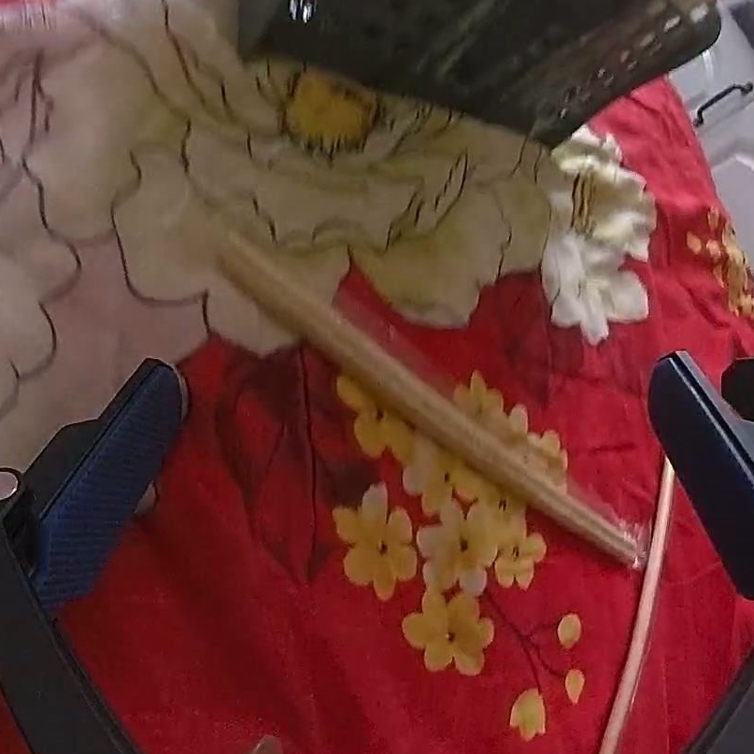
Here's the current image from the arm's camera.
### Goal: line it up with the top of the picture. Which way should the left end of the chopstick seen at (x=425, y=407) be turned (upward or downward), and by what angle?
turn it down by 37°

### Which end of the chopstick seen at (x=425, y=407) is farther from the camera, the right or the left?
right

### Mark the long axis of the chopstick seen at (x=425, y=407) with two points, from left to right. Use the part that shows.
(x=218, y=238) and (x=642, y=557)

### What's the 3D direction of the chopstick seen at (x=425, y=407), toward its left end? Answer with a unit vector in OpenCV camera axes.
x=-0.73, y=-0.57, z=-0.38

